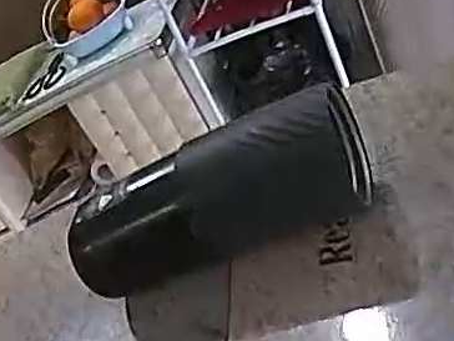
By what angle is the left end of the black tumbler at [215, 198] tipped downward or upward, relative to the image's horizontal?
Downward by 24 degrees.
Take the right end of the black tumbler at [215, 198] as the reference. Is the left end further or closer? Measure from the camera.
Further.
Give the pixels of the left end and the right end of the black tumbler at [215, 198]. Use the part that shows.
[75, 268] and [360, 139]
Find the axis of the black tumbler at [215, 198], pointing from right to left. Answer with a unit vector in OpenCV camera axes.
x=-0.86, y=0.36, z=0.36
